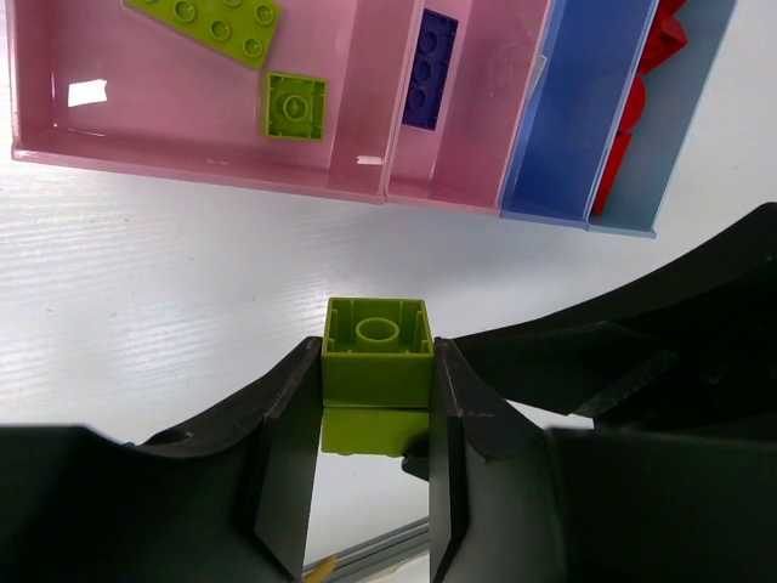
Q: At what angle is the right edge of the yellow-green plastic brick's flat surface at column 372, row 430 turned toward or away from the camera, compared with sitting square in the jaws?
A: 1 deg away
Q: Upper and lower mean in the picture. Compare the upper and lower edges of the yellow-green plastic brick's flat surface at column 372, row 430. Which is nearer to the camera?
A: upper
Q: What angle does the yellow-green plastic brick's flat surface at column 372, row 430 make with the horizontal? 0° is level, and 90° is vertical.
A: 27 deg
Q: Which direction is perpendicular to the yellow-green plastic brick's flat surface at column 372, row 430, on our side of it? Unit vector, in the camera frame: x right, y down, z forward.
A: x=0.01, y=0.53, z=-0.85
